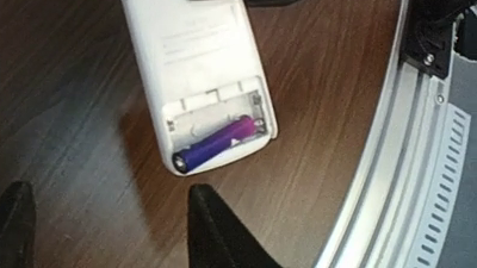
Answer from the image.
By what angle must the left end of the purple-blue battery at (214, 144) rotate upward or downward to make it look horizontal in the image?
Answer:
Turn it up by 30°.
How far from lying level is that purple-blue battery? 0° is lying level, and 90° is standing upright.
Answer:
1°.
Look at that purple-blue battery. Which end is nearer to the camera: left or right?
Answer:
Left.
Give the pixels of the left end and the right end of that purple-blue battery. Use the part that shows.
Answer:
(174, 166) and (254, 120)
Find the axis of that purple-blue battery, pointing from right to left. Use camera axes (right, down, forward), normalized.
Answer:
[-0.79, 0.47, -0.38]
